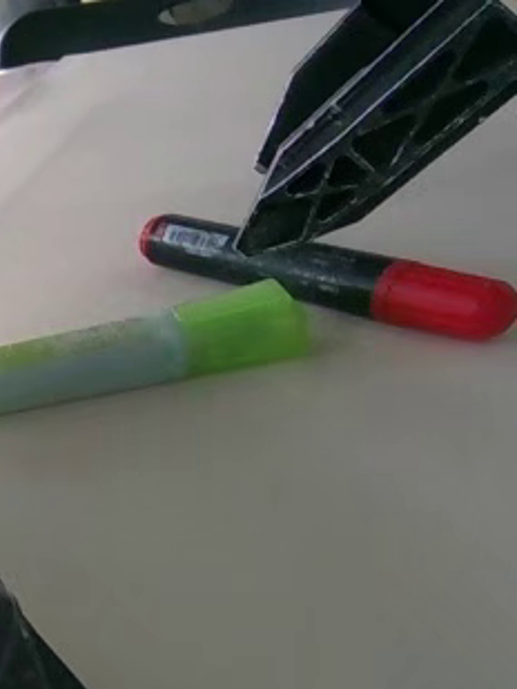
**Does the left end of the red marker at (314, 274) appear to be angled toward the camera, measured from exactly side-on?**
No

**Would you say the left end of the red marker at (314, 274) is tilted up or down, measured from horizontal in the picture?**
Up

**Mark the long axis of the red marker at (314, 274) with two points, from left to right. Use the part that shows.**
(141, 236) and (516, 319)

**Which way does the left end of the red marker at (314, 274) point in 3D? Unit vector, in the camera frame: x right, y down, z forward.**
[-0.77, -0.29, 0.57]

